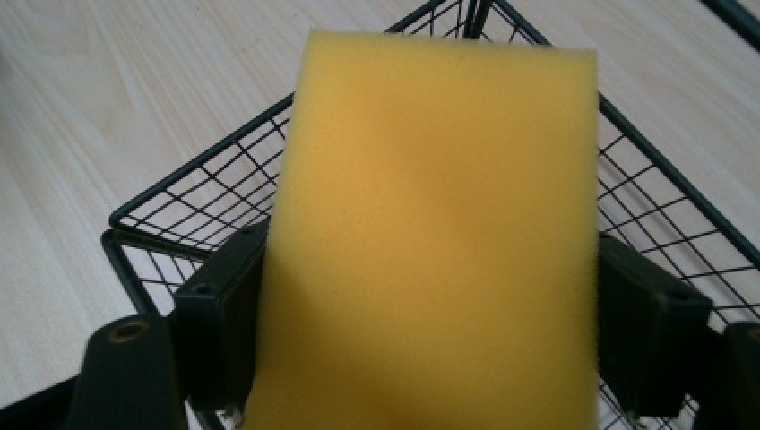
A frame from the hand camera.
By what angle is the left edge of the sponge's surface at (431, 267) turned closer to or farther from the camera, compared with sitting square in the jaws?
farther by 3°

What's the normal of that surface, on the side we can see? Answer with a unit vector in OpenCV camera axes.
x=-0.05, y=-0.15, z=-0.99

